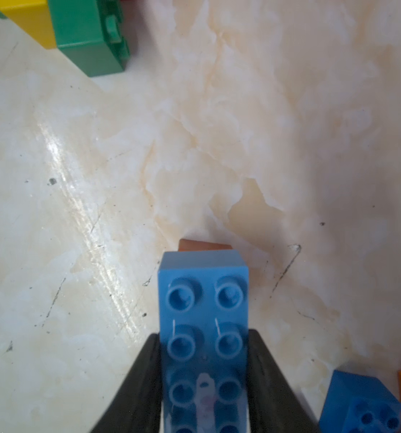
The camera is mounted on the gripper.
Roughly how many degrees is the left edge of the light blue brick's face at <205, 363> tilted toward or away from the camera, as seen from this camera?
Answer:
toward the camera by 4 degrees
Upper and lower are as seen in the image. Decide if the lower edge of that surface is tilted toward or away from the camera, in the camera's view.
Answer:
away from the camera
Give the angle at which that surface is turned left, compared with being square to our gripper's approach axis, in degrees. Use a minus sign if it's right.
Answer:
-4
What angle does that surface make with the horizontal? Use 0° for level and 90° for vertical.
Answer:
2 degrees
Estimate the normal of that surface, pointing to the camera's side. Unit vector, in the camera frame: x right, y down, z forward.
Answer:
(0.03, 0.12, -0.99)
